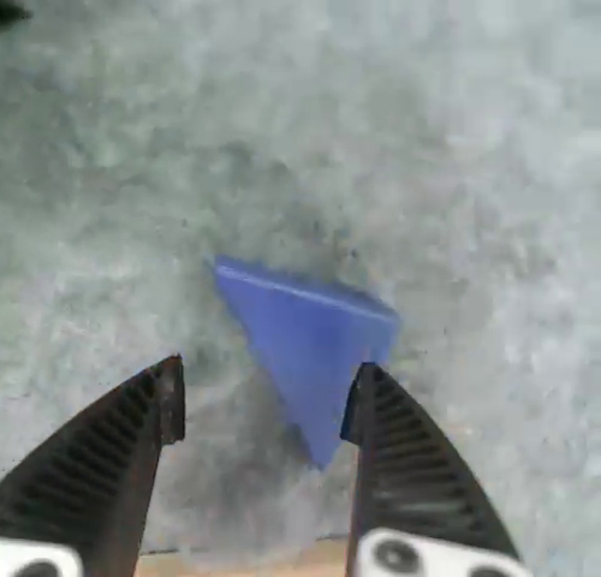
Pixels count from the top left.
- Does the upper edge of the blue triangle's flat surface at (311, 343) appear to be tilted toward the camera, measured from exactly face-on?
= yes
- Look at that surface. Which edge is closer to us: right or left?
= the left edge
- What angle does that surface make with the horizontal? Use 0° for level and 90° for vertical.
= 2 degrees
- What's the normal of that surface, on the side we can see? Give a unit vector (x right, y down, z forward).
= x=0.21, y=0.38, z=-0.90
